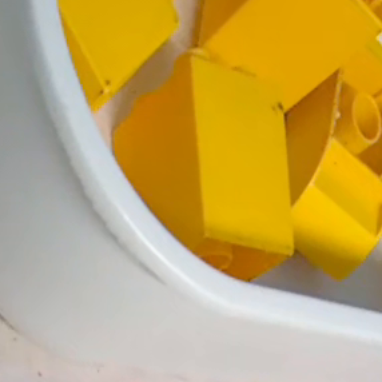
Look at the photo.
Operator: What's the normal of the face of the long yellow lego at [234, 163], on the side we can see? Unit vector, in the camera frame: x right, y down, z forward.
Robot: (0.64, -0.40, -0.66)
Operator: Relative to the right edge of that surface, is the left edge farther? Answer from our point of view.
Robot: no
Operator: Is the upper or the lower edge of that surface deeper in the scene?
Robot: upper
